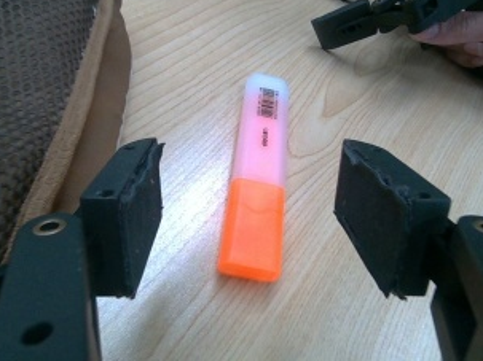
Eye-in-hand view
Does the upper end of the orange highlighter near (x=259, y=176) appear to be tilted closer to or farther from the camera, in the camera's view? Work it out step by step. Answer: Ends: upper (x=268, y=74); lower (x=249, y=279)
Axis, lower to upper (right, down, forward): x=0.10, y=-0.79, z=0.60
Result: Farther from the camera
